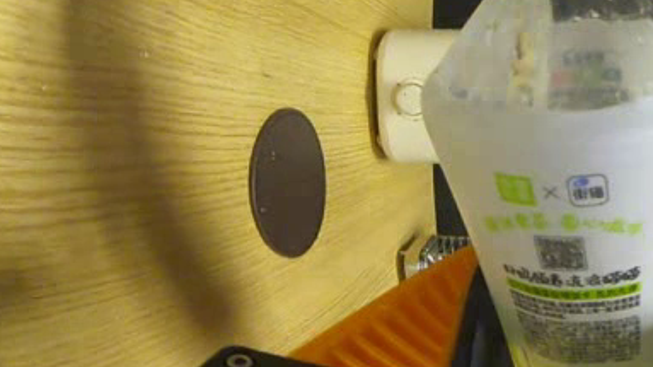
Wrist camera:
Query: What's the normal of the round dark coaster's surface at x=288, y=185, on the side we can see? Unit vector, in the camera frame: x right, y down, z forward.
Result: [0.91, 0.03, -0.42]
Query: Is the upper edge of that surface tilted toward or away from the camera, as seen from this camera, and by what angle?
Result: Toward by 5 degrees.
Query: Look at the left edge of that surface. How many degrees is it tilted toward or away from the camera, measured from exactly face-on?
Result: Toward by 61 degrees.
